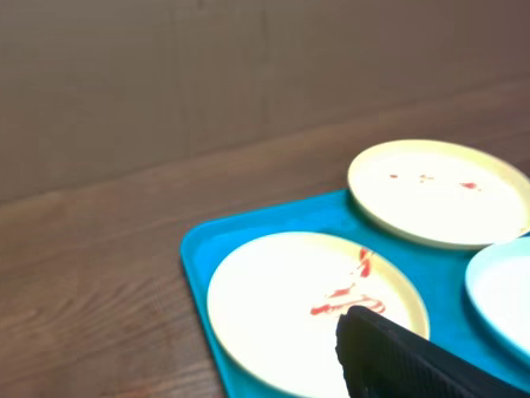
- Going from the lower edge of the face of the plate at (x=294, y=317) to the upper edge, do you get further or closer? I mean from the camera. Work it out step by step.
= Normal (right, down, forward): (0.01, -0.80, -0.60)
Result: Further
